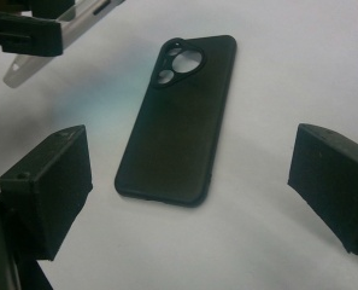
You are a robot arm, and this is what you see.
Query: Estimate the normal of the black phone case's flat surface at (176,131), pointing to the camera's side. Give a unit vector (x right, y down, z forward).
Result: (-0.34, -0.45, -0.83)
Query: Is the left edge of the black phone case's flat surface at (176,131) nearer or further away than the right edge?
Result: Further away.
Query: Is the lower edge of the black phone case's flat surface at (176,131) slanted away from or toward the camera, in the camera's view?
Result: Toward.
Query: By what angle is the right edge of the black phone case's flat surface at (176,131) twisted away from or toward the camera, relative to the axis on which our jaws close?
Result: Toward by 22 degrees.
